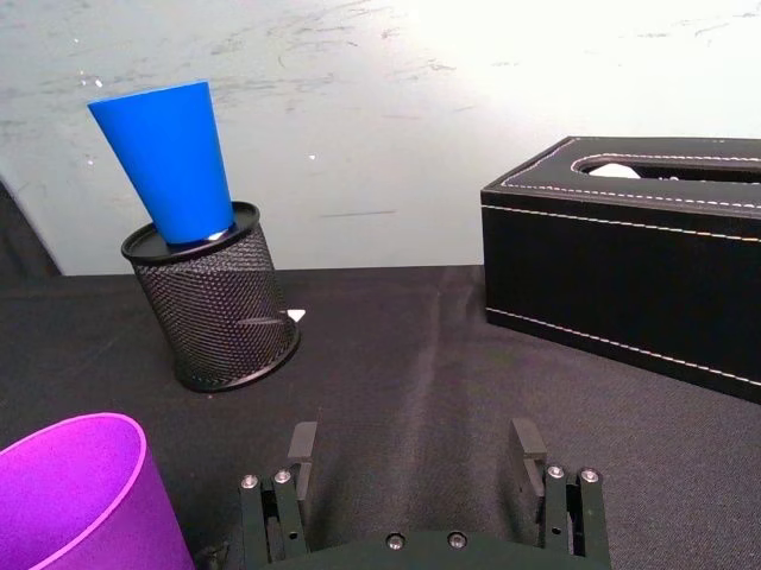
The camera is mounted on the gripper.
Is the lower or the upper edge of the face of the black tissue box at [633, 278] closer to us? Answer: Upper
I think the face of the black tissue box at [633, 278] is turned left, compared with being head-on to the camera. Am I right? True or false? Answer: True
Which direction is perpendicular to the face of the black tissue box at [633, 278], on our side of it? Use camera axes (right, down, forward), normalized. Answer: x=-0.65, y=0.48, z=-0.58
